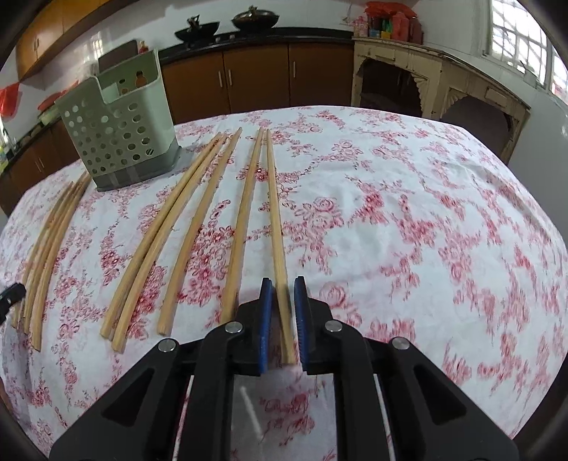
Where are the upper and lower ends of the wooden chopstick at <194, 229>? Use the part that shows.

<240, 127> and <162, 334>

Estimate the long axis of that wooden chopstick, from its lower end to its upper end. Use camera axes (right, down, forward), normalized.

(0.04, -0.76, 0.65)

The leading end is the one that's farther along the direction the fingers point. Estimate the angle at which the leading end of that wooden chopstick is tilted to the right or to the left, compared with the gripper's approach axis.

3° right

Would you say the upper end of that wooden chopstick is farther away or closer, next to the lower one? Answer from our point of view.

Farther away

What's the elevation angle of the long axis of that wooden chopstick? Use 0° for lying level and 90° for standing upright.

1°

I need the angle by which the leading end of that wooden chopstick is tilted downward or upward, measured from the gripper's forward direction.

35° up

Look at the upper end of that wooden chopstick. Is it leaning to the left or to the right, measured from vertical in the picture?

Right

